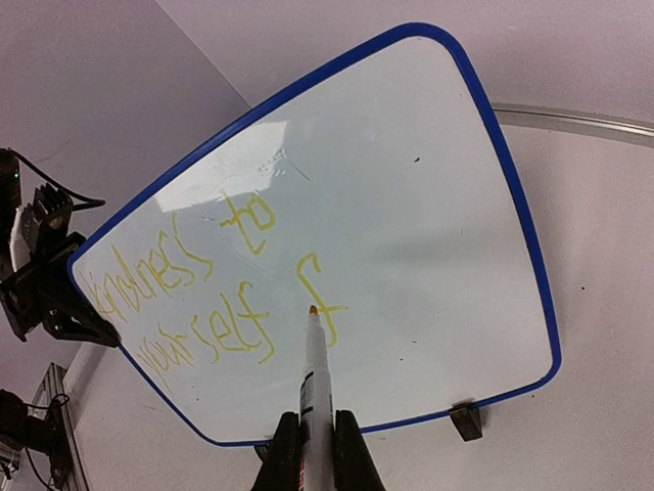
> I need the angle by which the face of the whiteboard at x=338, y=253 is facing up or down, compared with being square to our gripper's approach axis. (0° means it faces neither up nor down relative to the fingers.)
Up by 1°.
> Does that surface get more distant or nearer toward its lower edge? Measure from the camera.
More distant.
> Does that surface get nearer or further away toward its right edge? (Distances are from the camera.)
Nearer.
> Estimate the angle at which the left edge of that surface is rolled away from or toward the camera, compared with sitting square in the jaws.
Away by 13°.
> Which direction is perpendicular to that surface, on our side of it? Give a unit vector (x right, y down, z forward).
[-0.20, 0.42, -0.89]
